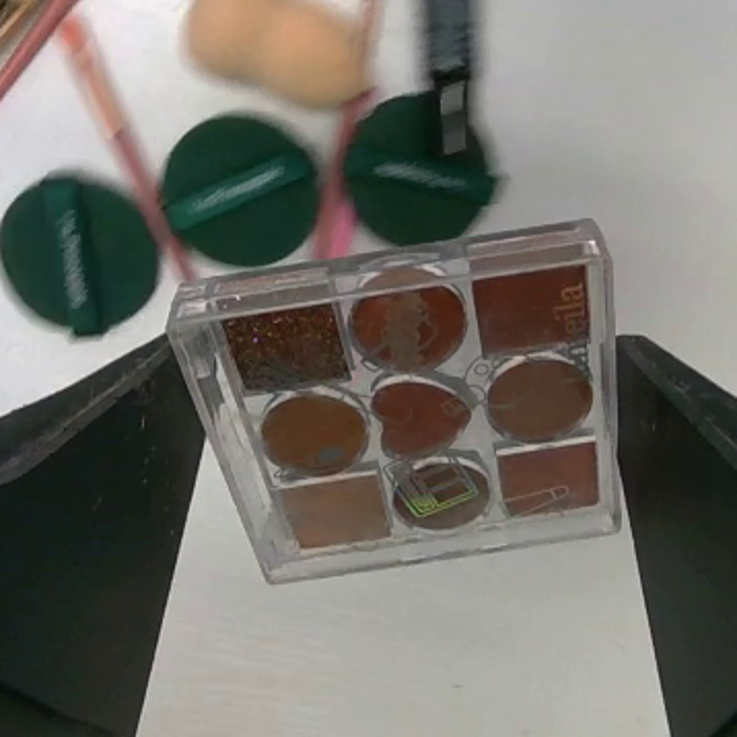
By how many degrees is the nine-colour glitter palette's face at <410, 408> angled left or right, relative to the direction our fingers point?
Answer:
right by 4 deg
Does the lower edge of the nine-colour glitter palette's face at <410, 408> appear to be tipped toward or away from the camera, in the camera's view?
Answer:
away
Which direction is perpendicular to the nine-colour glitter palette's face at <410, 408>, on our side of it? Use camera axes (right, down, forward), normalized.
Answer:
[-0.01, 0.58, -0.81]
